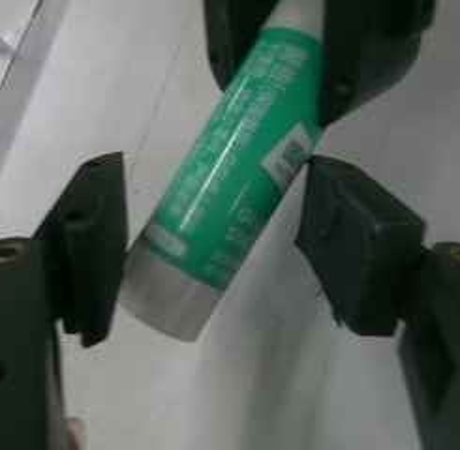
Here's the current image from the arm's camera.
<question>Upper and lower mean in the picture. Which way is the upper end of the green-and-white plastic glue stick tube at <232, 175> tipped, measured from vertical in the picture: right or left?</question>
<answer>Right.</answer>
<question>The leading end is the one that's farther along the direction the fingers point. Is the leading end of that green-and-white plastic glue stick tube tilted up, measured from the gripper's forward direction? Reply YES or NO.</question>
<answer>YES</answer>
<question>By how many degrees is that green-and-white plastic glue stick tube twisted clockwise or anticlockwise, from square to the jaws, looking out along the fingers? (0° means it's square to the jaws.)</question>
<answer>29° clockwise.</answer>
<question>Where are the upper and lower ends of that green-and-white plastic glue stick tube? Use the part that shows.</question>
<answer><322, 2> and <152, 326></answer>
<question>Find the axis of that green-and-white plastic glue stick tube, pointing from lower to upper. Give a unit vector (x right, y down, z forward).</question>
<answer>(0.46, -0.89, 0.04)</answer>
